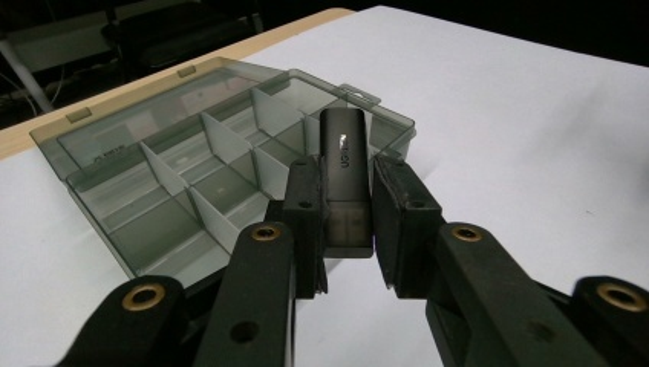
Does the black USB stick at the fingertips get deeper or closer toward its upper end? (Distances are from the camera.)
deeper
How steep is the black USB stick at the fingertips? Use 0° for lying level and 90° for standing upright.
17 degrees
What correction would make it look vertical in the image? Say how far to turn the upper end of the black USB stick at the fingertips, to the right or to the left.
turn it 4 degrees right
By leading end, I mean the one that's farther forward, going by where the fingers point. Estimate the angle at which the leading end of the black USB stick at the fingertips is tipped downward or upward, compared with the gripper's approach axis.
44 degrees up
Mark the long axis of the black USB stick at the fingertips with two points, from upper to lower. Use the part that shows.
341,108 and 351,258
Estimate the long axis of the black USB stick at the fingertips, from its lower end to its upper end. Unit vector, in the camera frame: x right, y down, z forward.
(-0.03, -0.88, 0.48)
